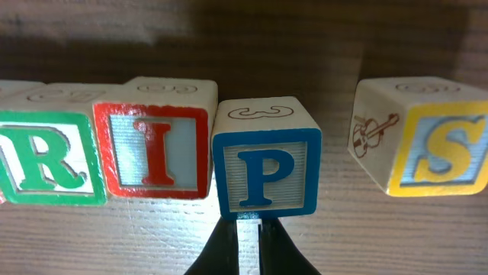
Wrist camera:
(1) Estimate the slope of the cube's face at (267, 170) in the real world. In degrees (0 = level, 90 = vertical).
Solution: 2°
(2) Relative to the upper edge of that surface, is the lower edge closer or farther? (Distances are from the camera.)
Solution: farther
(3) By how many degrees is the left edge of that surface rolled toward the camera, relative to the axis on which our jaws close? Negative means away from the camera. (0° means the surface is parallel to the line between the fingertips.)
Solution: 2
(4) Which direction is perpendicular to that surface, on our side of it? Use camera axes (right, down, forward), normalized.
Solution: x=0.04, y=0.38, z=-0.92
